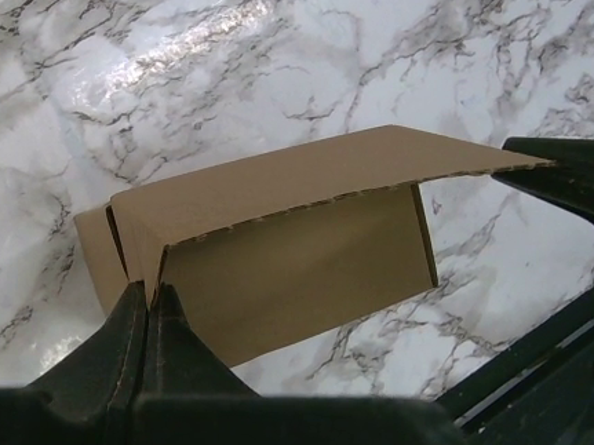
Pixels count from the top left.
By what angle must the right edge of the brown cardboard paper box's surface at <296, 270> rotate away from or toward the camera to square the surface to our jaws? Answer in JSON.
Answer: {"turn": "toward", "degrees": 16}
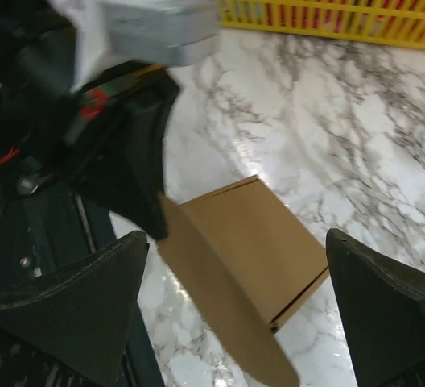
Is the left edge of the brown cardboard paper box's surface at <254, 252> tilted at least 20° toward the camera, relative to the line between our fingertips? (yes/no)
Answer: Yes
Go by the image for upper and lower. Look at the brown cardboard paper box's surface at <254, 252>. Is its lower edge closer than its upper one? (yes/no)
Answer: Yes
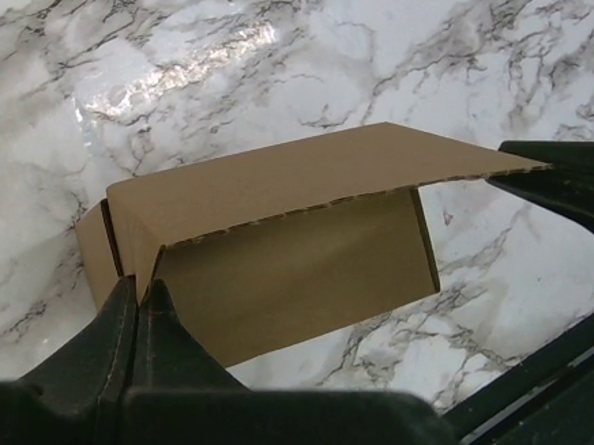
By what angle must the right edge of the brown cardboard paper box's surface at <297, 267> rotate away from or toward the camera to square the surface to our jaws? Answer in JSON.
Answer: {"turn": "toward", "degrees": 14}
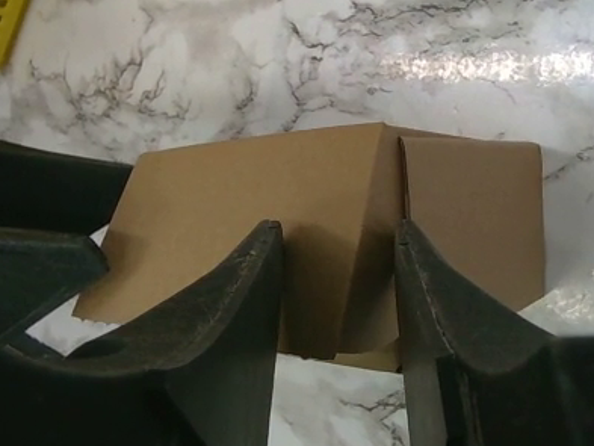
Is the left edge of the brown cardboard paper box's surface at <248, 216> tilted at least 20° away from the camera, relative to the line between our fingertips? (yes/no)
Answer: Yes
